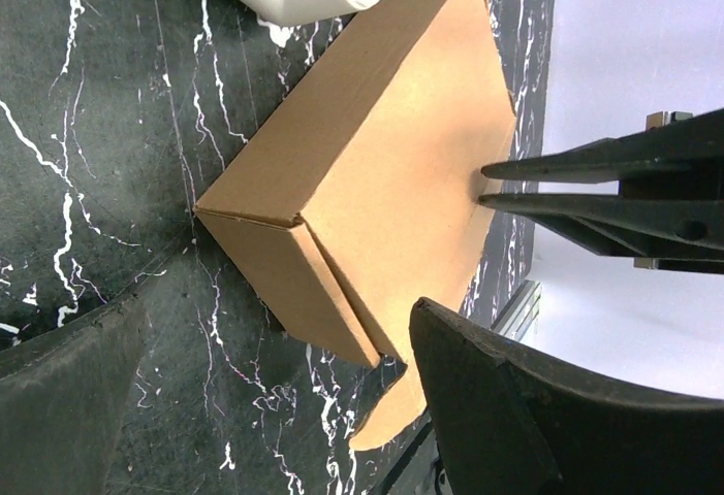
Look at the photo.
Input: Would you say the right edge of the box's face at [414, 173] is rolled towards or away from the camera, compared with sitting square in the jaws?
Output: Away.
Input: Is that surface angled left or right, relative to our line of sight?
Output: Right.
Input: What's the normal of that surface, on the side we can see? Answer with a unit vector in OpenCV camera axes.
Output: x=0.82, y=0.07, z=-0.57
